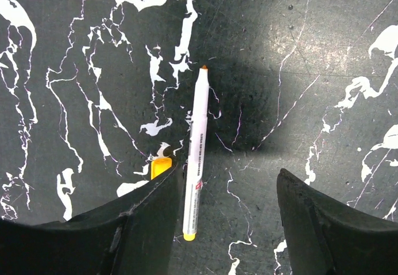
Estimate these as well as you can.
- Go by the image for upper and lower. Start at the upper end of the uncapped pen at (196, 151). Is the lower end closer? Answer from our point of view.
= no
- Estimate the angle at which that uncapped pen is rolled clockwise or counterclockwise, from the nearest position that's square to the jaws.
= CW by 9 degrees
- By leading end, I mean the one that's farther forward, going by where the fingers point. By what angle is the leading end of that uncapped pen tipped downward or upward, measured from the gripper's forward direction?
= up by 62 degrees
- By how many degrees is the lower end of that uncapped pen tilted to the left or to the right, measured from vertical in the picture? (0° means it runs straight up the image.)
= left by 5 degrees
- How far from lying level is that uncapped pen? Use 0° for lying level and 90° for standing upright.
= 1 degree
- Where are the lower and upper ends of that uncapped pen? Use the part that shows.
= (188, 240) and (204, 66)
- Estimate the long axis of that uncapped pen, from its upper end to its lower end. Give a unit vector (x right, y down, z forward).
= (-0.08, 0.92, 0.38)
